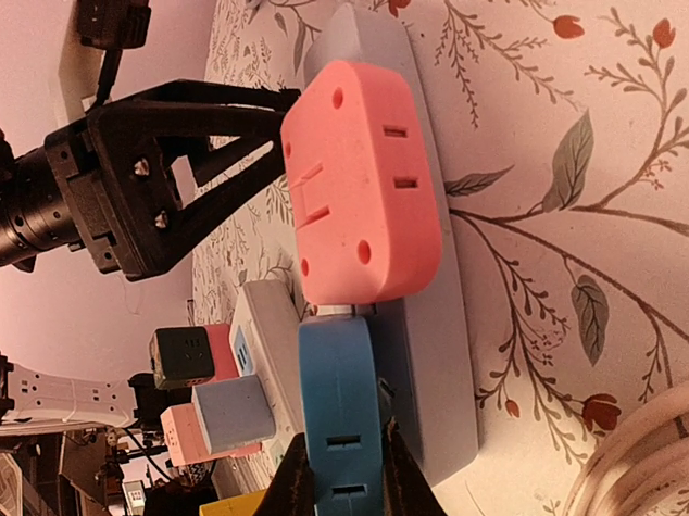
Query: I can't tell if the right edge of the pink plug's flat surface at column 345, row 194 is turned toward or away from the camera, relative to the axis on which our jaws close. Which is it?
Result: toward
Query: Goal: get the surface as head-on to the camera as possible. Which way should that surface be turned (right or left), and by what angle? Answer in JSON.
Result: {"turn": "right", "degrees": 59}
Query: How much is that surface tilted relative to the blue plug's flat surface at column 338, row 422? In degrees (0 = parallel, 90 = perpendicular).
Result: 59 degrees
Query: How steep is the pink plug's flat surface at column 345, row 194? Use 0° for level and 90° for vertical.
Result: 2 degrees
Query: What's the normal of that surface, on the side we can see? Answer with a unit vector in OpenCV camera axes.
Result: (-0.86, 0.09, -0.51)
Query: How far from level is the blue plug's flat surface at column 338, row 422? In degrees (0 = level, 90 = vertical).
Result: 58 degrees
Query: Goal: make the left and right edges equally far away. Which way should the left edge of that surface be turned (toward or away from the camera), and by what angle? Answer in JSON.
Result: {"turn": "toward", "degrees": 3}
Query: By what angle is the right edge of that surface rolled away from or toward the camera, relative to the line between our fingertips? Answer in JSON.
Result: {"direction": "toward", "degrees": 1}
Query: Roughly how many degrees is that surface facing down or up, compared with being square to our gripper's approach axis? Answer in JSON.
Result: {"direction": "up", "degrees": 33}
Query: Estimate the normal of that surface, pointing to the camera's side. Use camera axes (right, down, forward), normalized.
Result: (-0.03, -0.14, -0.99)
